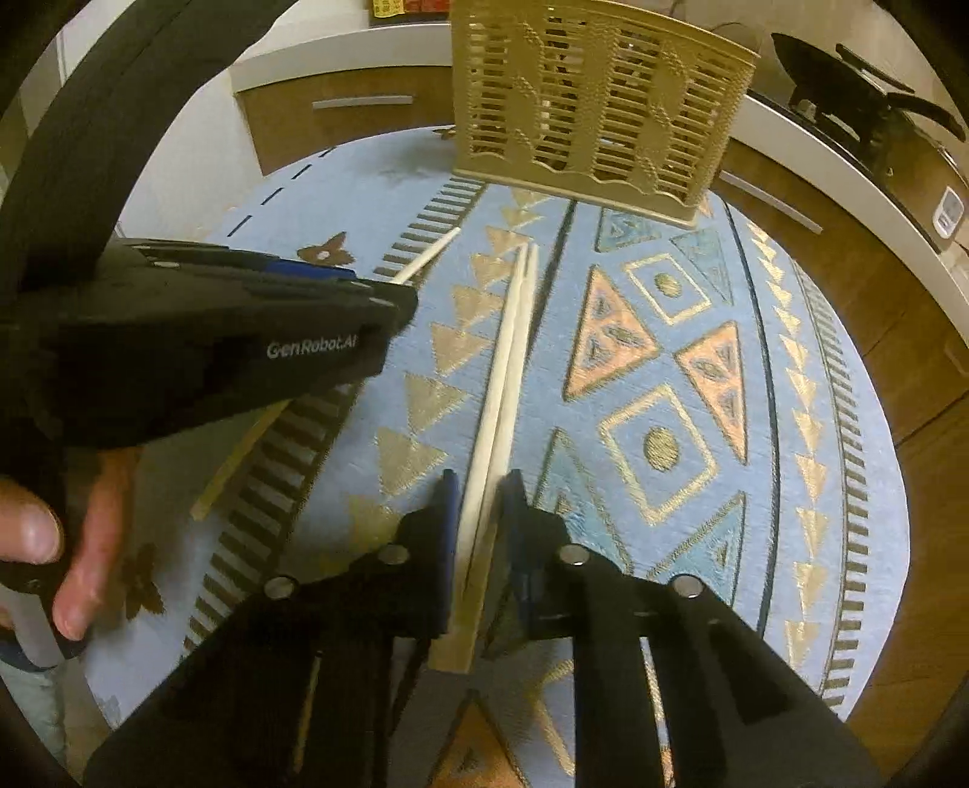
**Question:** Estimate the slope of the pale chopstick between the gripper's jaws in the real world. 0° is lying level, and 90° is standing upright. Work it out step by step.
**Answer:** Ends: upper (535, 244); lower (456, 673)
Axis, lower to upper (right, down, forward): [0.18, -0.84, 0.51]
Up: [0.02, -0.50, -0.87]
Result: 1°.

